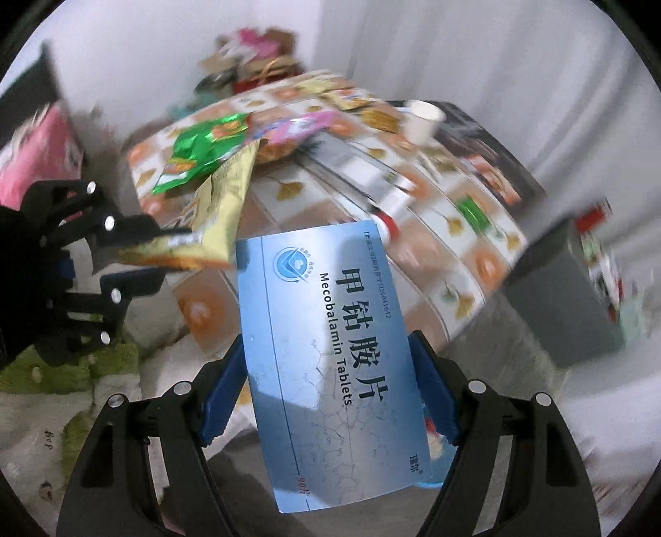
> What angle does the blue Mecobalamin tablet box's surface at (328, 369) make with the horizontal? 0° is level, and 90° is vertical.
10°
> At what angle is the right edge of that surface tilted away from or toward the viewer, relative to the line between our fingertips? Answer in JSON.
{"direction": "away", "degrees": 1}
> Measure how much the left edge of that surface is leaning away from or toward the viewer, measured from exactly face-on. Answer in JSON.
{"direction": "toward", "degrees": 1}
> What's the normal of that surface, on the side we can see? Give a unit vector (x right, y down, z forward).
x=0.03, y=-0.31, z=-0.95
